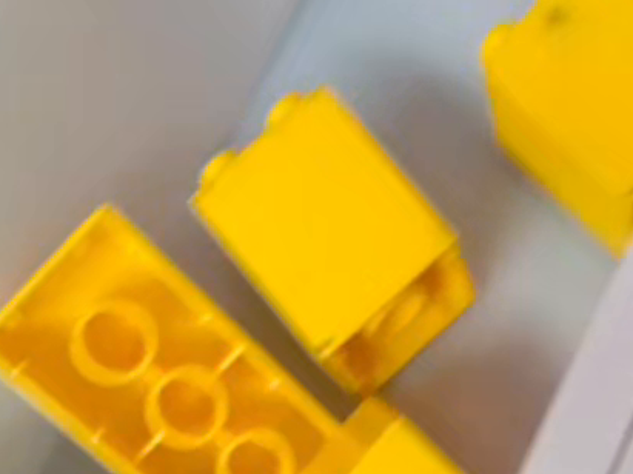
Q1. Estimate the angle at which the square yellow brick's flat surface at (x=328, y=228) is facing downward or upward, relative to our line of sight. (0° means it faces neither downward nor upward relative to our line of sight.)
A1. 21° up.

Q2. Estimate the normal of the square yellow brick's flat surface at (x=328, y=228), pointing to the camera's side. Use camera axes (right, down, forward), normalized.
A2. x=-0.26, y=-0.34, z=-0.90

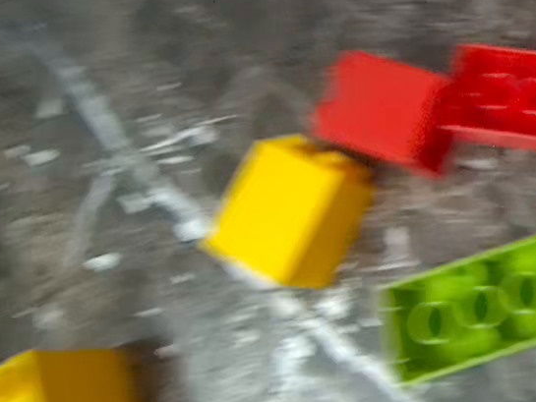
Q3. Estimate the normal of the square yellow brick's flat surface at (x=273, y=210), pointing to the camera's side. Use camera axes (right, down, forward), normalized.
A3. x=-0.52, y=-0.16, z=-0.84

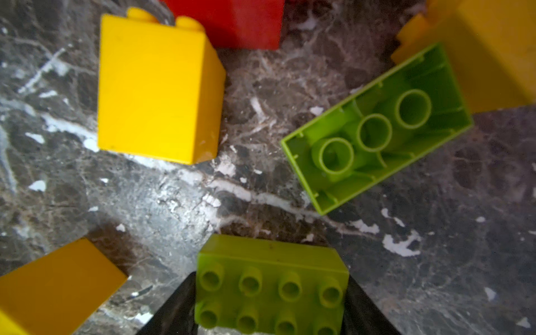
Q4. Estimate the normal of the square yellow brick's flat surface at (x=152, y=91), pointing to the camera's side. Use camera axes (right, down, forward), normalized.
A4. x=0.02, y=0.12, z=-0.99

